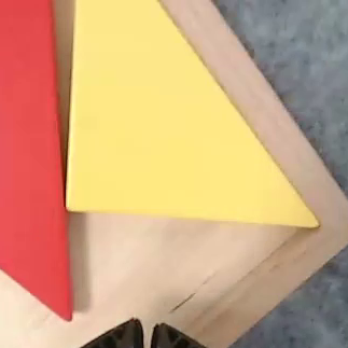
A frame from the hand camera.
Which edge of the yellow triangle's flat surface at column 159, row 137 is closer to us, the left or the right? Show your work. Normal (right, down, forward): (0.21, 0.06, -0.98)
Result: Left
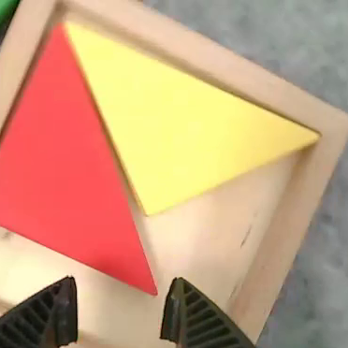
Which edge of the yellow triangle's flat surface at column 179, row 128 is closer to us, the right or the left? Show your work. Normal (right, down, forward): (0.29, -0.06, -0.95)
Result: Left
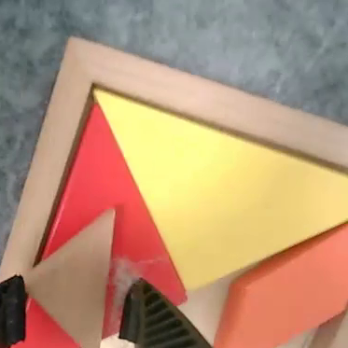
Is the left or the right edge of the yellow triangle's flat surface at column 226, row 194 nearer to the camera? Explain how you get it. Normal (right, down, forward): (0.25, 0.15, -0.96)
Result: Left
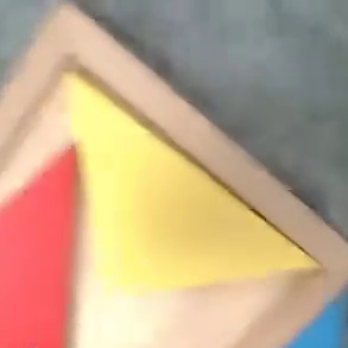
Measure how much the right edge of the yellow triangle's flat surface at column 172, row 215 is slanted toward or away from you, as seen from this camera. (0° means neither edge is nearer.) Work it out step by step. Normal (right, down, forward): (0.11, 0.16, -0.98)
Result: Away by 6 degrees
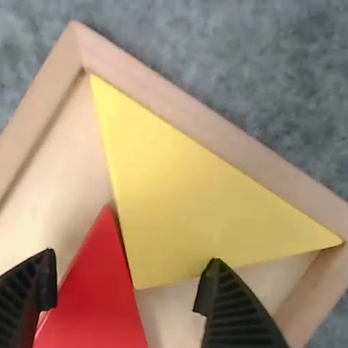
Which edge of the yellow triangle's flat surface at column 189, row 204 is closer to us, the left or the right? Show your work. Normal (right, down, forward): (0.24, 0.06, -0.97)
Result: Left
